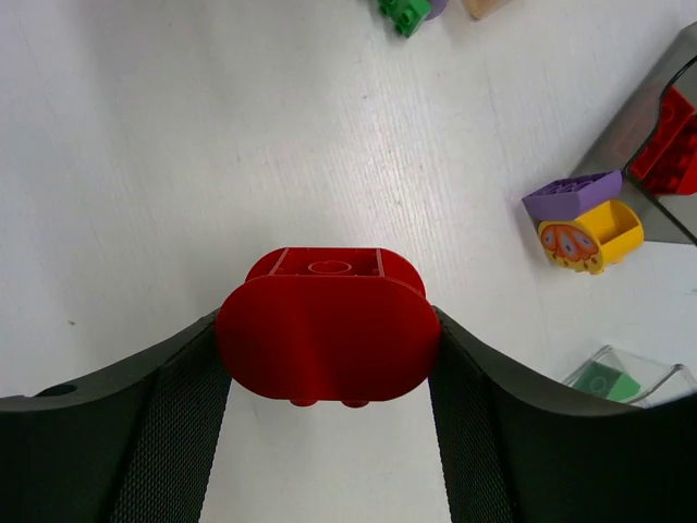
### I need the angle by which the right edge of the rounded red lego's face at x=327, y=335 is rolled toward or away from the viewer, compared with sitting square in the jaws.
toward by 1 degree

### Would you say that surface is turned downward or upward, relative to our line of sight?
down

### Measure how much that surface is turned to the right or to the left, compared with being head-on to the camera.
left by 5 degrees

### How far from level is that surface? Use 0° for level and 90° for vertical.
16 degrees

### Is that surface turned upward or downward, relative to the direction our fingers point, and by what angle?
up by 33 degrees

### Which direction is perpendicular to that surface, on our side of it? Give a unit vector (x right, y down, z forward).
(-0.02, 0.29, -0.96)

